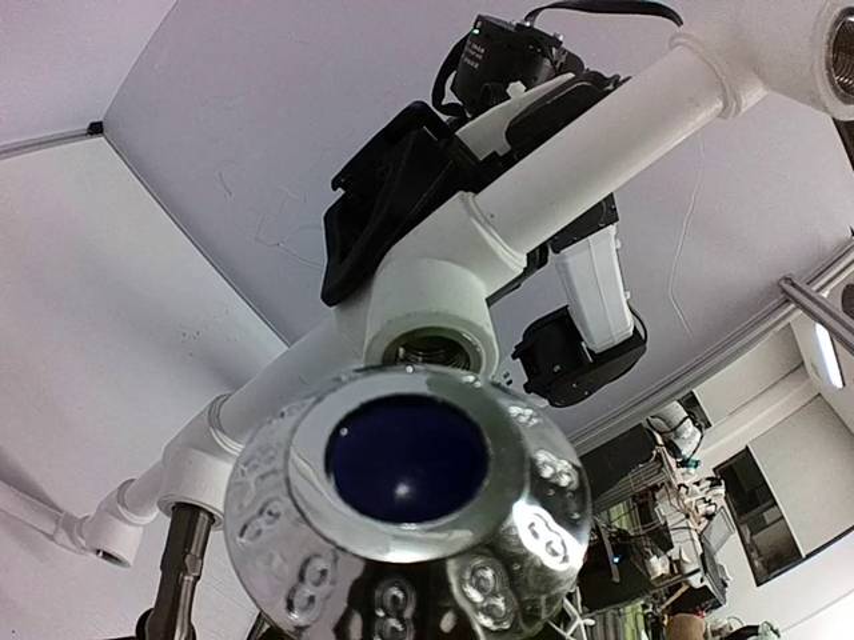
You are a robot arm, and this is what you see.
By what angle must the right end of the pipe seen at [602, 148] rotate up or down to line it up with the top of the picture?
Turn it 36 deg down
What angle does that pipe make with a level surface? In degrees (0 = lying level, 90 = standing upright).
87 deg
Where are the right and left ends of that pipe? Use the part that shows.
[712, 69] and [493, 228]
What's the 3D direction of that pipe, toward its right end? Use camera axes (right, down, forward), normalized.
[0.75, -0.53, -0.40]
